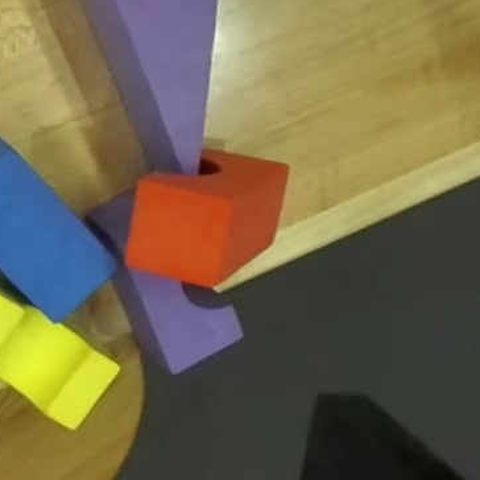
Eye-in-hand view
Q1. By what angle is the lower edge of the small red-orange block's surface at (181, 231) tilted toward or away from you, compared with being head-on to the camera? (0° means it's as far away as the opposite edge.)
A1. Away by 7 degrees.

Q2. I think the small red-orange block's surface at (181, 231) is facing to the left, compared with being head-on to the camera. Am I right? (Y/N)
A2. Y

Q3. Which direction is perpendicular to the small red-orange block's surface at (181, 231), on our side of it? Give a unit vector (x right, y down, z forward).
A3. [-0.41, 0.11, -0.91]

